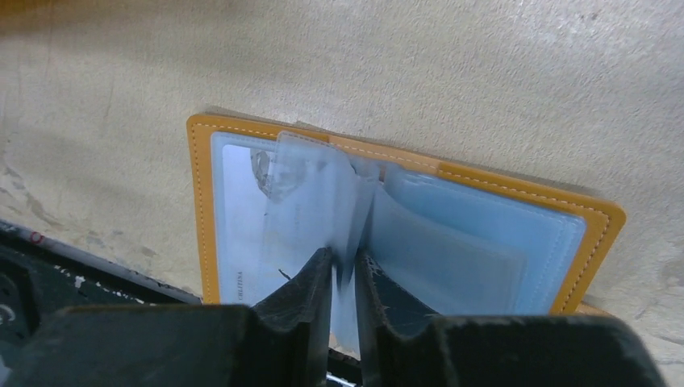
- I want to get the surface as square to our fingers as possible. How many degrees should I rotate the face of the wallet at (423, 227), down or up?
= turn it down by 26 degrees
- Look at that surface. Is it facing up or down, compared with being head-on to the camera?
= down
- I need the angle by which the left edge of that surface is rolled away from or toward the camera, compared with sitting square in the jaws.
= away by 14 degrees
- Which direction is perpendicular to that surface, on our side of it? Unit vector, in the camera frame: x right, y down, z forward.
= [-0.25, 0.33, -0.91]
